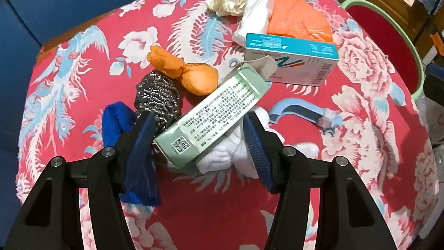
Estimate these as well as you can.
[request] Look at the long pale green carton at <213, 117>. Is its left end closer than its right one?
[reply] Yep
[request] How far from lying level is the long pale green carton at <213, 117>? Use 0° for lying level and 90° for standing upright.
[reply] 1 deg
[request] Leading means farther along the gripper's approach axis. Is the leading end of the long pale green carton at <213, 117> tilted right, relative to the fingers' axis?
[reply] Yep
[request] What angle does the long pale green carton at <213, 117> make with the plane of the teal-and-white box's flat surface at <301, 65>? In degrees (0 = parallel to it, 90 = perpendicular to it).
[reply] 51 deg
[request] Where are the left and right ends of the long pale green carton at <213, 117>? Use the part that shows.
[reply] <164, 155> and <260, 75>
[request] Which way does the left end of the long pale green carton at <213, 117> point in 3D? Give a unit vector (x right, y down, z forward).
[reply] (-0.73, 0.65, -0.20)
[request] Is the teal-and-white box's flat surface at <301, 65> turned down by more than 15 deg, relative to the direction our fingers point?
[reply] Yep
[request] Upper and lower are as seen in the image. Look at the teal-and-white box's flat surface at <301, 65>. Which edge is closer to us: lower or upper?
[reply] Upper
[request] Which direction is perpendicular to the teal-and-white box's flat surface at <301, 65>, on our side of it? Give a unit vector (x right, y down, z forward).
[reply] (-0.15, 0.94, -0.30)
